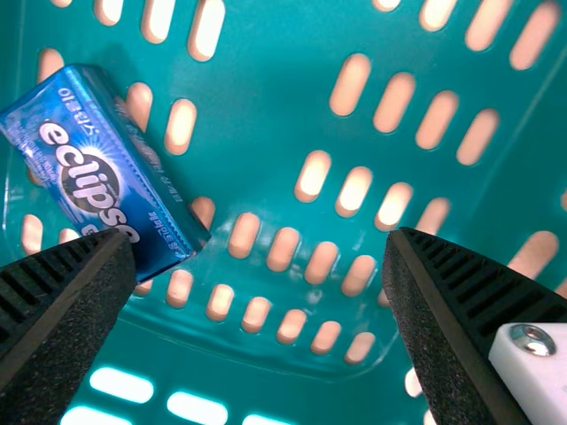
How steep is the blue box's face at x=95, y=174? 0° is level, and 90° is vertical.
1°.

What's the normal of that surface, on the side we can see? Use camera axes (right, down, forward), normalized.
(-0.04, 0.33, -0.94)

